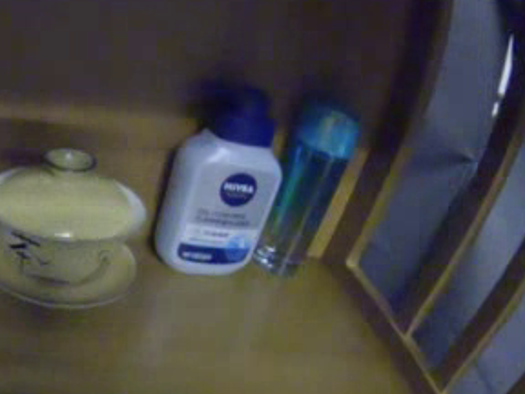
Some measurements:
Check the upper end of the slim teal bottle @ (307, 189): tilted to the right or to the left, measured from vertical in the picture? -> To the right
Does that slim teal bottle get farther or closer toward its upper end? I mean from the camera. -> Closer
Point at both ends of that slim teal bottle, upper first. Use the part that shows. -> (335, 105) and (271, 274)
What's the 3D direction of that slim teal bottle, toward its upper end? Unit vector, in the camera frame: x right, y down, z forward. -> (0.32, -0.88, -0.35)
